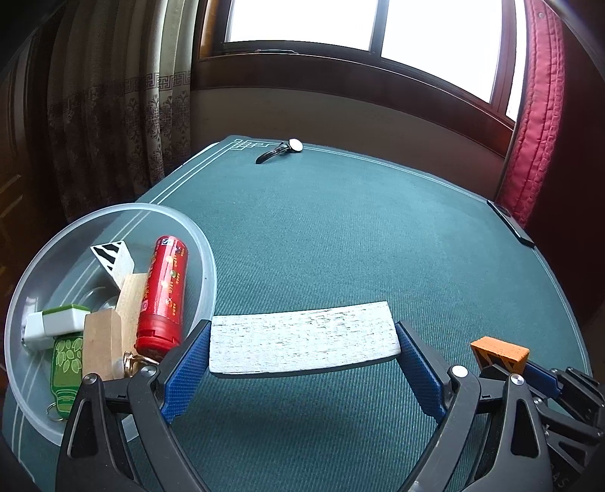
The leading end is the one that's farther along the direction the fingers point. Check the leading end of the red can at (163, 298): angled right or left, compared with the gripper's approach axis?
left

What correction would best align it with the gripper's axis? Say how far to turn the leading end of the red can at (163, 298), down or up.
turn it down by 30 degrees

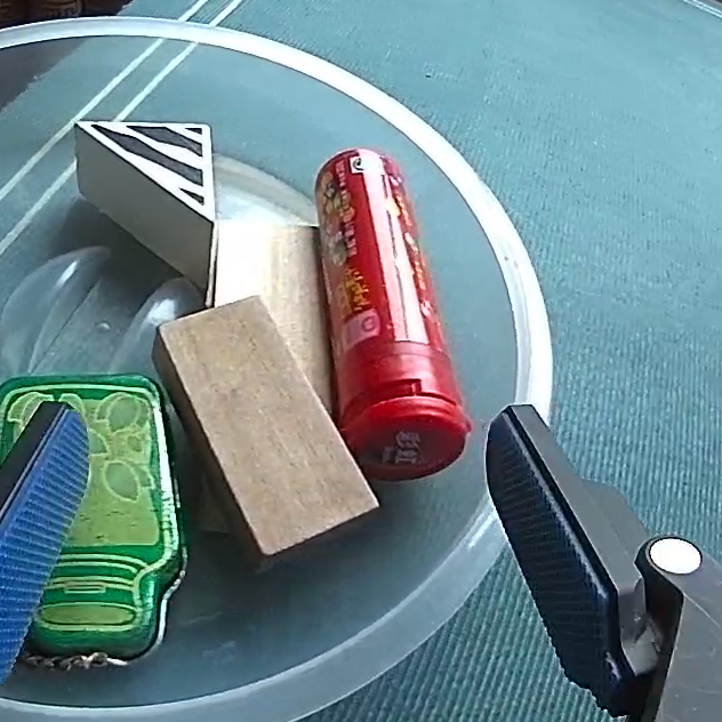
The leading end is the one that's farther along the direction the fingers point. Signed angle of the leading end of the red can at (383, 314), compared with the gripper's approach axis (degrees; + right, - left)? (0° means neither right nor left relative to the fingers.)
-2

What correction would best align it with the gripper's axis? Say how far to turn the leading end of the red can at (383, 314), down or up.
turn it down by 30 degrees

